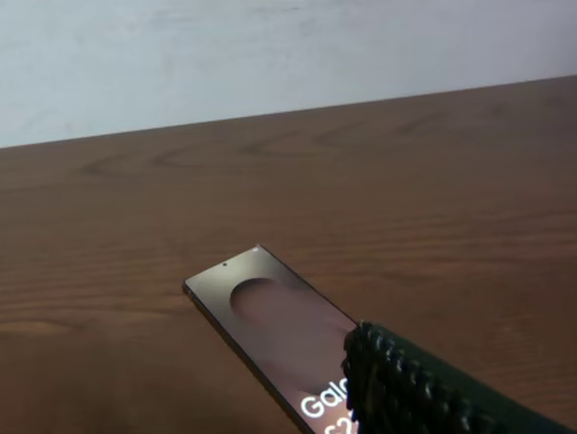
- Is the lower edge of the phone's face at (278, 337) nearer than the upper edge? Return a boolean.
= True
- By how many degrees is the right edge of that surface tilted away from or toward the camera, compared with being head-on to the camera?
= 4° away
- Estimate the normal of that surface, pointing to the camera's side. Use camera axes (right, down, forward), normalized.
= (0.05, -0.80, -0.60)
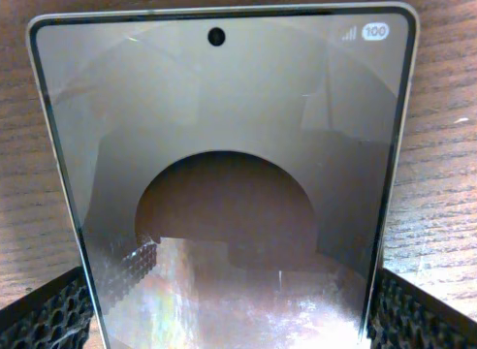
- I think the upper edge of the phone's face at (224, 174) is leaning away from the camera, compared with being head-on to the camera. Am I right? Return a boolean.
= False
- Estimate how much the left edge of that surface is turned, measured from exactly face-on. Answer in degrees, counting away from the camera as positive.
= 2
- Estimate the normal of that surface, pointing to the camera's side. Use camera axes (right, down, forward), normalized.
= (0.01, 0.39, -0.92)
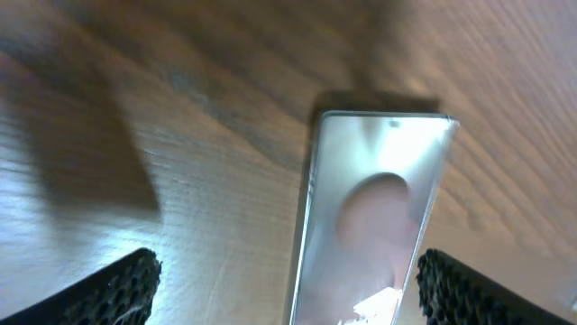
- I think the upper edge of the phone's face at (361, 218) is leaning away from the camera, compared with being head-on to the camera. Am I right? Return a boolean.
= False
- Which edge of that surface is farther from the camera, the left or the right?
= Right
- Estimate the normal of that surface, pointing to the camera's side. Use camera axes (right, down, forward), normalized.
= (0.38, 0.37, -0.85)
